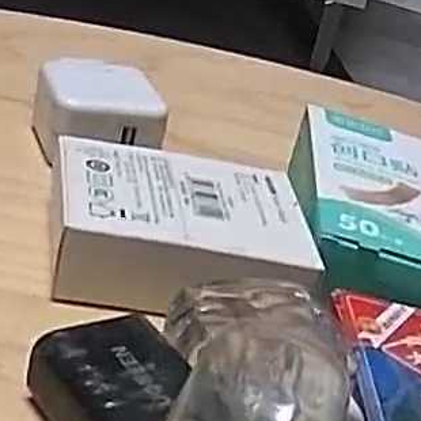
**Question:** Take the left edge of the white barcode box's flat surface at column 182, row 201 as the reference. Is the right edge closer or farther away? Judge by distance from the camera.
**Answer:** Farther away.

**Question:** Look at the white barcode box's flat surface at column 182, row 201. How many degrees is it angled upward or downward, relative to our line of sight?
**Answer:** Up by 61°.

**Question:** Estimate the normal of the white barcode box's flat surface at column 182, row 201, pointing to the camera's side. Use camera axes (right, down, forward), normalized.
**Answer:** (0.25, -0.85, -0.47)

